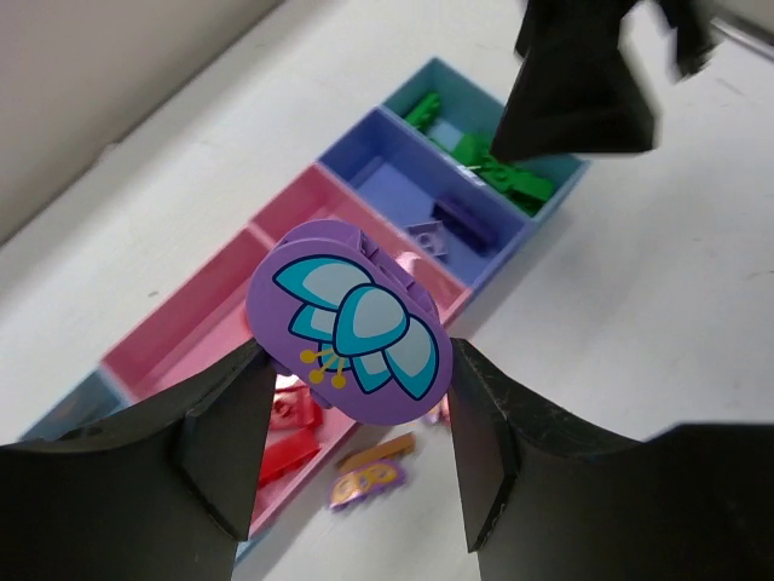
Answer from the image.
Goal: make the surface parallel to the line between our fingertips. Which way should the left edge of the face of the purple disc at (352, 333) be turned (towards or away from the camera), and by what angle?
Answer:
turn it away from the camera by 1 deg
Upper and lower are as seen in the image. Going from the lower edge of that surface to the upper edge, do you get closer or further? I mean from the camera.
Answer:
closer
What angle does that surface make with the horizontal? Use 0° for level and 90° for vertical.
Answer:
37 deg
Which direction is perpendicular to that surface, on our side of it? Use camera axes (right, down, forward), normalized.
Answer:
x=0.03, y=0.32, z=-0.95
